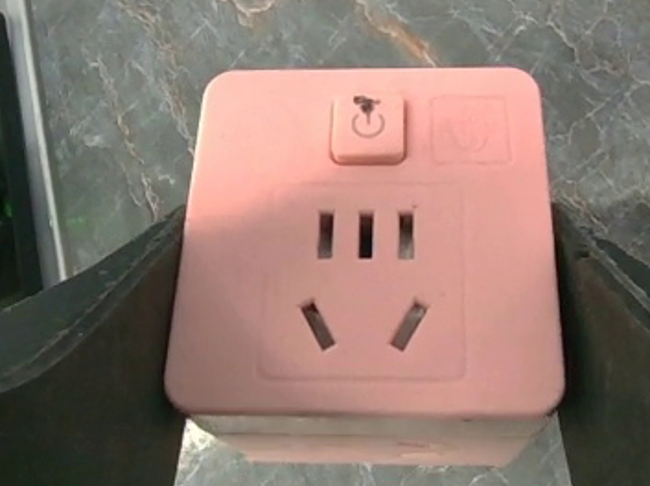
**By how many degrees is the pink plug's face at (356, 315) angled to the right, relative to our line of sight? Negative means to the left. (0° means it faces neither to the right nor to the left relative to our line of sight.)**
-5

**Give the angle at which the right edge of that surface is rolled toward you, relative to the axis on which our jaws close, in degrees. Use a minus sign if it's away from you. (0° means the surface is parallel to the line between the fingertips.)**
3

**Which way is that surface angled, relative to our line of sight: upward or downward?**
Up.

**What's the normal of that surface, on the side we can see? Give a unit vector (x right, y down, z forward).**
x=-0.11, y=-0.32, z=-0.94

